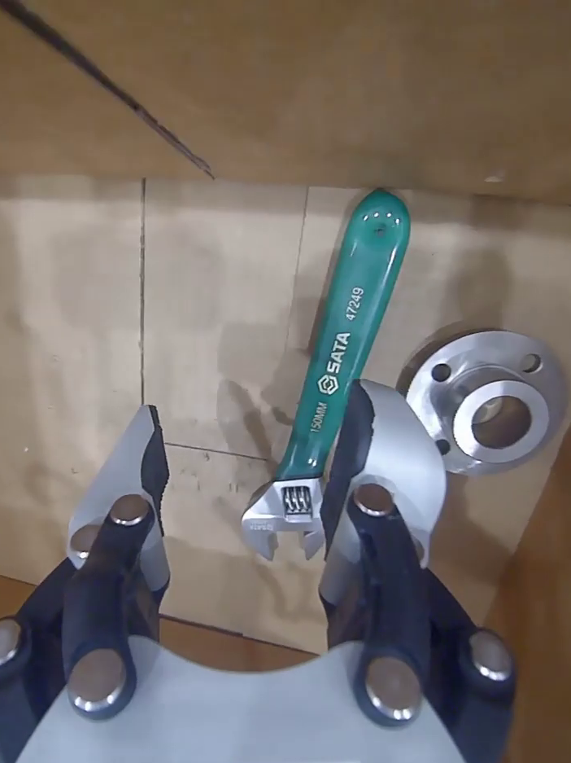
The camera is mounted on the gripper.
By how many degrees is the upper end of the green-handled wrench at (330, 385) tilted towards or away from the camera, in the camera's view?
Towards by 18 degrees
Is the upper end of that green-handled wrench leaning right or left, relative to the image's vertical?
Right
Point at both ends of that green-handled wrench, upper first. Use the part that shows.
(394, 193) and (269, 559)
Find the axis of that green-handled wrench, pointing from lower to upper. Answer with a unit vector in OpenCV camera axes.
(0.27, -0.92, -0.28)
